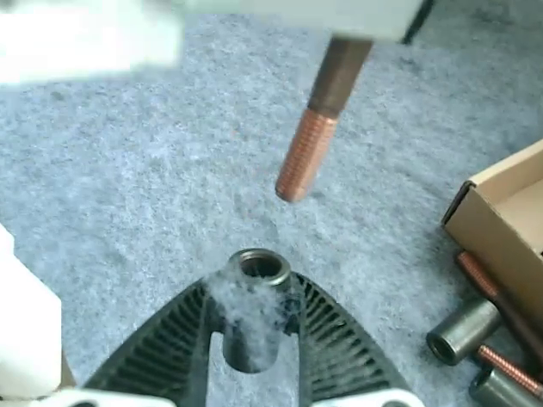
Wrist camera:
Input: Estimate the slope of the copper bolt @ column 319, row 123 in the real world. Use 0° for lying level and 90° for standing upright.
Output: 63 degrees
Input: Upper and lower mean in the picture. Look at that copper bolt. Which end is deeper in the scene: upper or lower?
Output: Lower
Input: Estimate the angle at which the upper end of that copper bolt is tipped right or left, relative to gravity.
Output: 14 degrees right
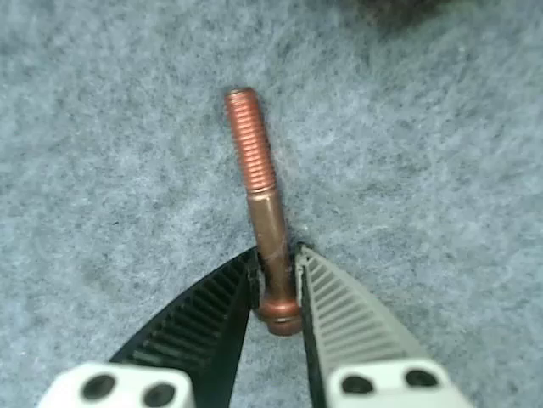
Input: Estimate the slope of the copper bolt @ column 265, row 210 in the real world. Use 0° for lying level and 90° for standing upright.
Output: 3 degrees
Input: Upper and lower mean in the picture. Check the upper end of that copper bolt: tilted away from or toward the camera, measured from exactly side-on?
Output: Toward
